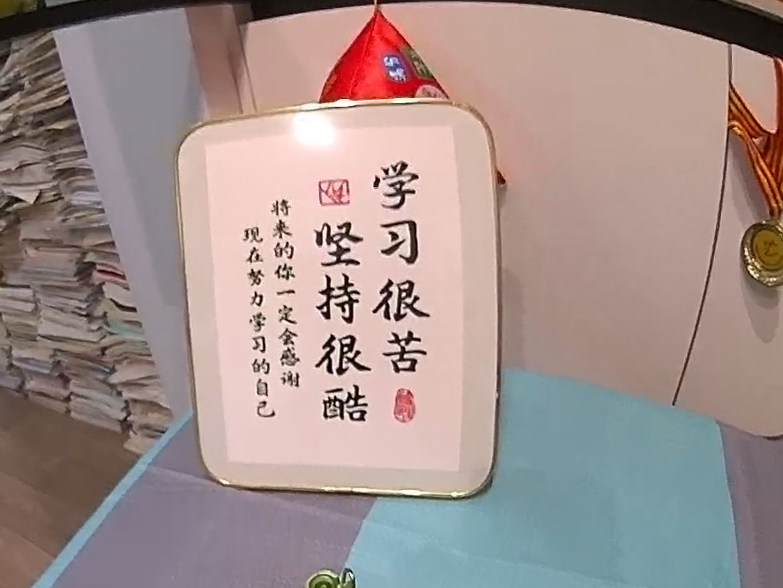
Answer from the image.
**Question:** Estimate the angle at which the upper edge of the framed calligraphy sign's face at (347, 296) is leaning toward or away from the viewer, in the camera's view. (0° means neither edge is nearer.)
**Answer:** 1° toward the viewer

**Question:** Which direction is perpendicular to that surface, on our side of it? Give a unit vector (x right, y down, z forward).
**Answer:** x=-0.05, y=0.02, z=-1.00

